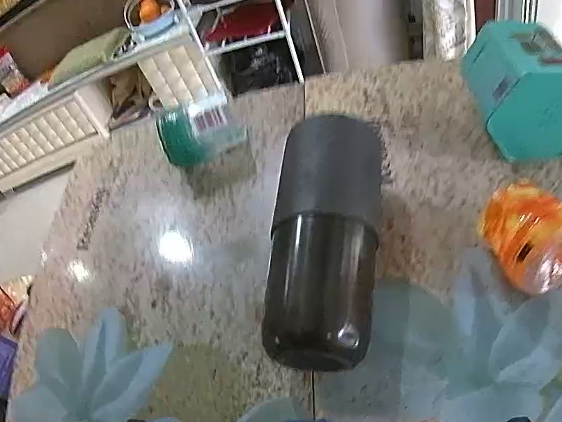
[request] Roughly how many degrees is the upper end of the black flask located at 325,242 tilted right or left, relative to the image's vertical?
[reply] 6 degrees right.
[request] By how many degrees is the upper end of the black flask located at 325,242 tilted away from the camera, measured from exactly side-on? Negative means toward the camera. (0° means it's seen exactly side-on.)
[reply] 28
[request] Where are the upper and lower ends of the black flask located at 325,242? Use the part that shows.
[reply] 340,114 and 311,370
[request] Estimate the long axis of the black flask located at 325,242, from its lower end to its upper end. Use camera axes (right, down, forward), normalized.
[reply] [0.14, -0.86, 0.49]
